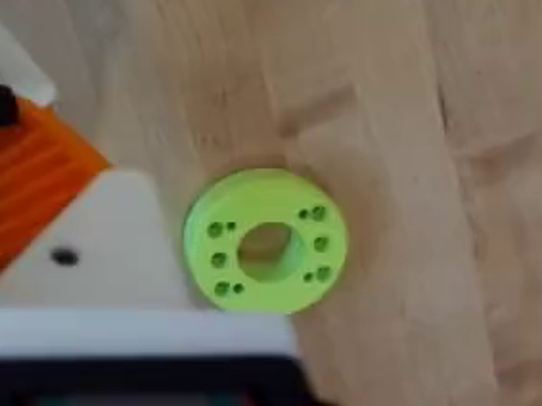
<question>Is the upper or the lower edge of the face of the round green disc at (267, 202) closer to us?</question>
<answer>upper</answer>
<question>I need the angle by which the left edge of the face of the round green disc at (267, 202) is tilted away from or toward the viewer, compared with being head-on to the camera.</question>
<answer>toward by 22 degrees</answer>
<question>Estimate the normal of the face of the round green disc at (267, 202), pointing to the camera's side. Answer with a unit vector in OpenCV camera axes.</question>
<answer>[0.34, 0.41, -0.84]</answer>
